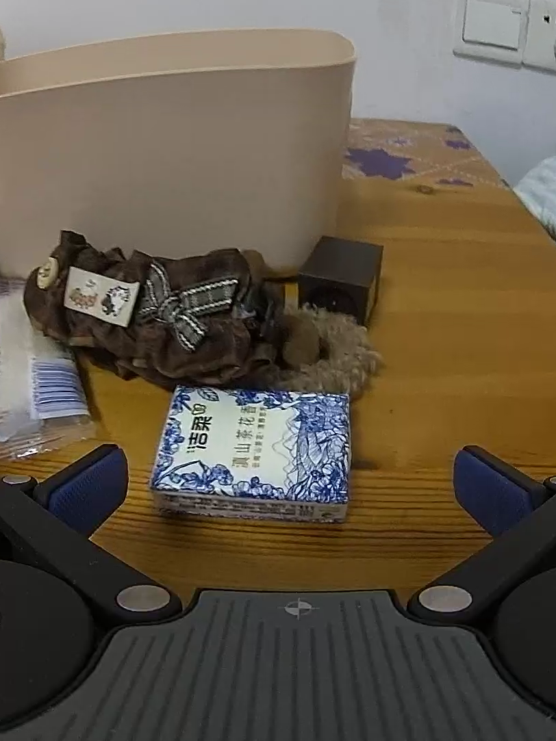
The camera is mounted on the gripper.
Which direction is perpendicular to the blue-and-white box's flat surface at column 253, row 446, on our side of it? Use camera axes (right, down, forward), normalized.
(-0.02, -0.67, -0.74)
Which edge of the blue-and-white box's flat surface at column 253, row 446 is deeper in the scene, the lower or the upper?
the upper edge
